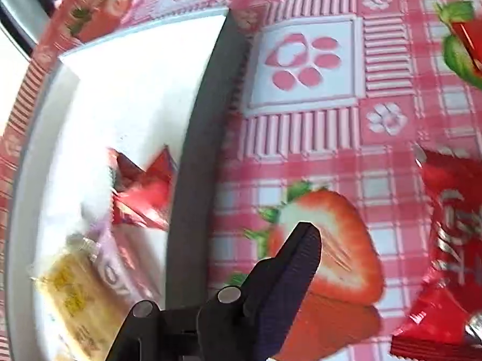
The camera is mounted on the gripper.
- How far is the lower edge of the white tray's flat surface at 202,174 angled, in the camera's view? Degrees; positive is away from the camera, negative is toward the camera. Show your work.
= Normal (right, down, forward): x=0.89, y=0.00, z=-0.45
Result: 0
